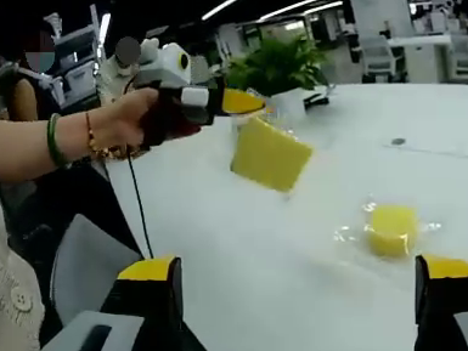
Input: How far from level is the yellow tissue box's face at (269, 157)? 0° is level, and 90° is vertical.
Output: 64°
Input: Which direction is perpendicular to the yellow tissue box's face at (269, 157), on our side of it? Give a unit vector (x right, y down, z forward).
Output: [-0.24, 0.05, -0.97]
